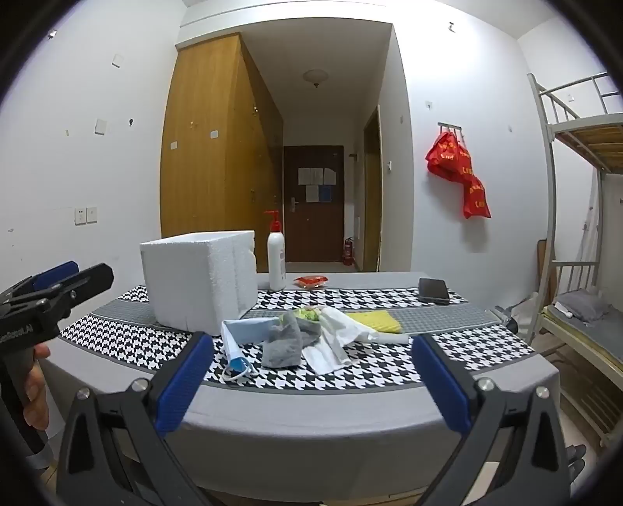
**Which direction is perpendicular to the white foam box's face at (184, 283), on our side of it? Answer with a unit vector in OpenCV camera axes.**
(-0.17, 0.17, -0.97)

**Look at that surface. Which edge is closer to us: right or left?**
Right.

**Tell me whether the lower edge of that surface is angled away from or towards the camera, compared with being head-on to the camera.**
Away.

